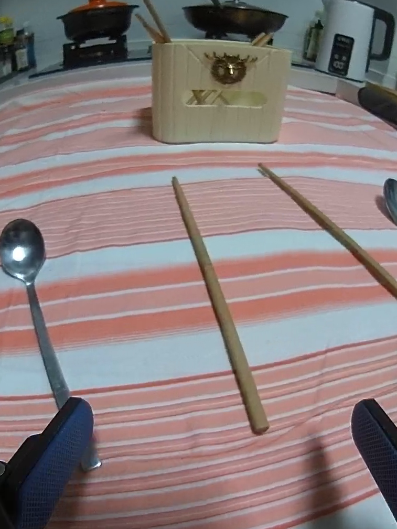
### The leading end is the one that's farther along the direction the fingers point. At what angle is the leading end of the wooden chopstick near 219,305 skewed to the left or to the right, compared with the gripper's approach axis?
left by 18°

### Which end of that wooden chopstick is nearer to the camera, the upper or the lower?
lower

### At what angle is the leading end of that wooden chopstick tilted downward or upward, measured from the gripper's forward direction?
up by 35°

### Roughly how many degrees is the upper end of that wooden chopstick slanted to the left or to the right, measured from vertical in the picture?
left by 19°

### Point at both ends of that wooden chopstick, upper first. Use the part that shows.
174,177 and 263,433

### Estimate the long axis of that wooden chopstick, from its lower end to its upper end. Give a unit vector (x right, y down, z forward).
[-0.21, -0.65, 0.73]

